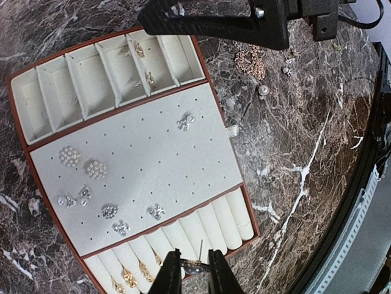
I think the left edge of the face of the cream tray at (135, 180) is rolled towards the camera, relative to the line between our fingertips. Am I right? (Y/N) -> Y
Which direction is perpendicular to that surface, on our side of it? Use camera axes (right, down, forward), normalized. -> [0.35, 0.02, -0.94]
